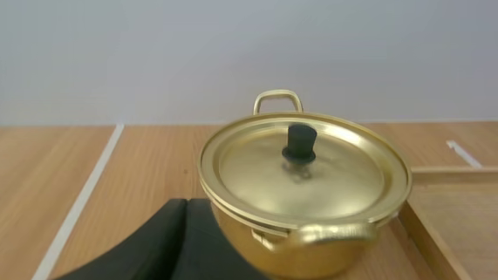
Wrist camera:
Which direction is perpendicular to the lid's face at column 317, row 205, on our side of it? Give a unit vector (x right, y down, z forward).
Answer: x=-0.01, y=-0.87, z=-0.49
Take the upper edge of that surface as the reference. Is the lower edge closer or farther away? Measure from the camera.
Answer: Closer
